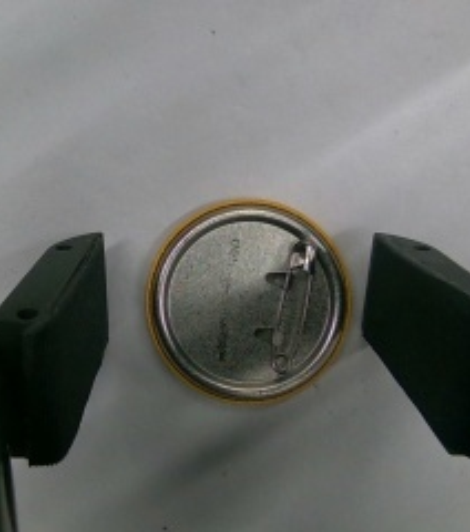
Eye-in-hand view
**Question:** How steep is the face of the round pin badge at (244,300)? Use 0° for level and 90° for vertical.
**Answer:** 2 degrees.

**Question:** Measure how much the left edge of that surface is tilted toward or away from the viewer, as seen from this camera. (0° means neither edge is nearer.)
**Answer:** 4 degrees toward.

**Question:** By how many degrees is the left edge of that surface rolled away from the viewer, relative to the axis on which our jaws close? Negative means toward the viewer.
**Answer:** 1

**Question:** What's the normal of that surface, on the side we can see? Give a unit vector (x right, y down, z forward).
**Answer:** [0.05, 0.01, -1.00]

